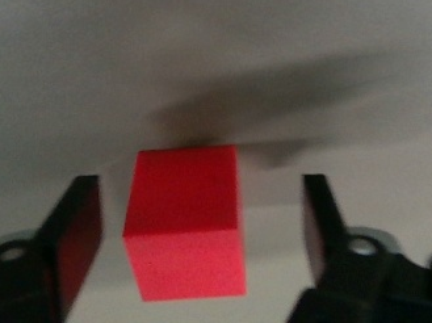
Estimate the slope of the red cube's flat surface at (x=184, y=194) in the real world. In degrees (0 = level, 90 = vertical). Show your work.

Normal (right, down, forward): [-0.13, -0.63, -0.76]
Up: [-0.01, 0.74, -0.67]
Result: 87°

